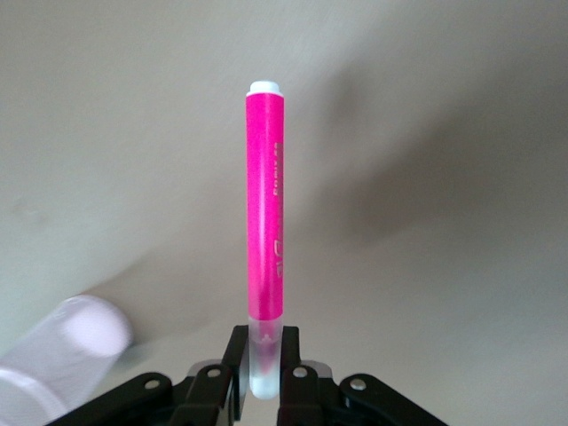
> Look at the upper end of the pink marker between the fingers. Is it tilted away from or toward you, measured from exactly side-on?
toward
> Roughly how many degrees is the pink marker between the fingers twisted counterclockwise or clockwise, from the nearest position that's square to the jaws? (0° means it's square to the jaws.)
CW by 2 deg
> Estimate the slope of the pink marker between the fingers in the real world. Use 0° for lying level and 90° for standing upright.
13 deg
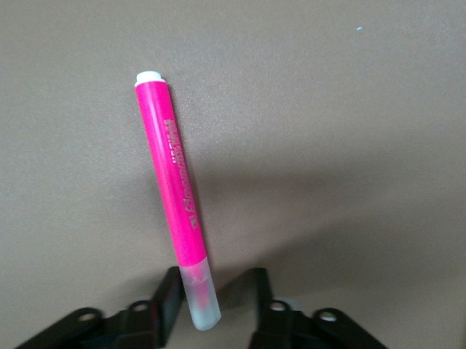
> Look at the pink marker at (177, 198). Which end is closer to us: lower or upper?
upper
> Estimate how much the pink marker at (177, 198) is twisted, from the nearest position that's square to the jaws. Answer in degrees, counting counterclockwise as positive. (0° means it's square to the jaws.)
10
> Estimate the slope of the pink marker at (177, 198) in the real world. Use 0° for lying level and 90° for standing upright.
0 deg
